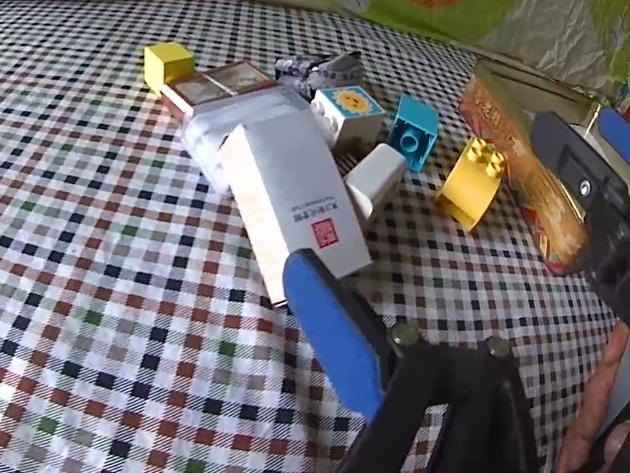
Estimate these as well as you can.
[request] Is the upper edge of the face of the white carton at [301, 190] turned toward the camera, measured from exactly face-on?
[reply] No
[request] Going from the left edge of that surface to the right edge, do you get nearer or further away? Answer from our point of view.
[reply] Further away
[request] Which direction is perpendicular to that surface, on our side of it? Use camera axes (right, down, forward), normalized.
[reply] [0.44, -0.26, -0.86]
